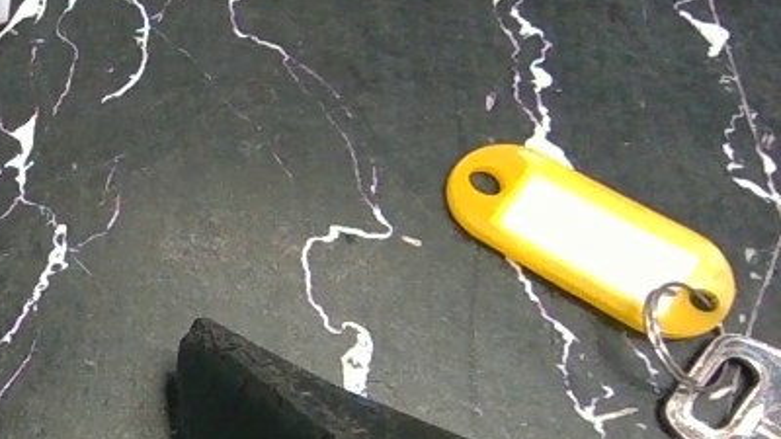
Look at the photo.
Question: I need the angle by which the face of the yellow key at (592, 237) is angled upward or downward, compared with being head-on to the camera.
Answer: 22° up.

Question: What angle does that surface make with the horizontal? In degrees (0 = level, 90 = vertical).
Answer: 6°.

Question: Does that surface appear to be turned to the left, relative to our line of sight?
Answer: No.

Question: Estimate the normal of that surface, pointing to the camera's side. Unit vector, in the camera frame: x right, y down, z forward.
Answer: x=0.23, y=-0.37, z=-0.90

